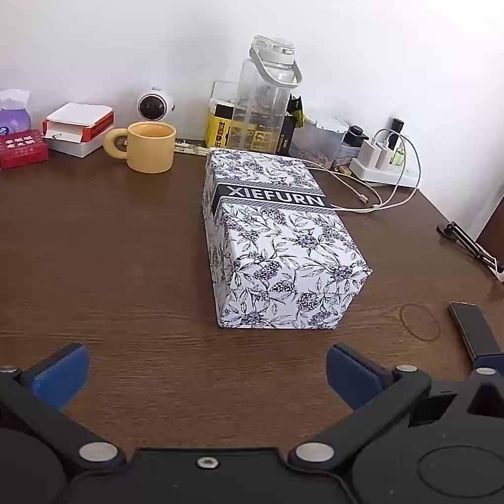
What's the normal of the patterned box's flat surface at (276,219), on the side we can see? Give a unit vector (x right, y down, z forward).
[0.23, -0.77, -0.59]

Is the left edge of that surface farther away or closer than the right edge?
closer

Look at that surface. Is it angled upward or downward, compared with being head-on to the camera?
up

